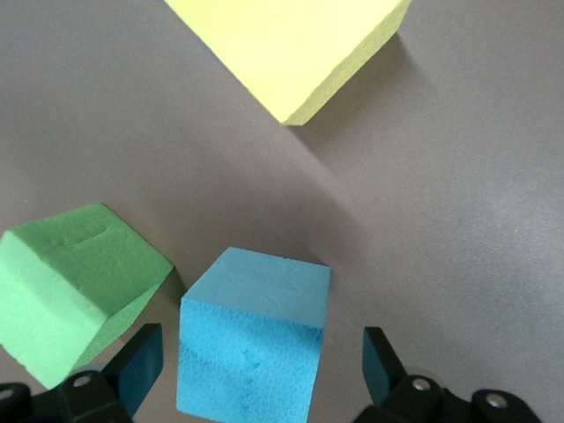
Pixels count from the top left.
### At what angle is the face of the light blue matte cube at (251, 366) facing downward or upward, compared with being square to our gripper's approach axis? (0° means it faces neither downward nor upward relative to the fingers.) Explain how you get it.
Normal (right, down, forward): x=-0.18, y=0.22, z=-0.96
Fingers: x=0.01, y=-0.08, z=1.00
Result: downward by 8°

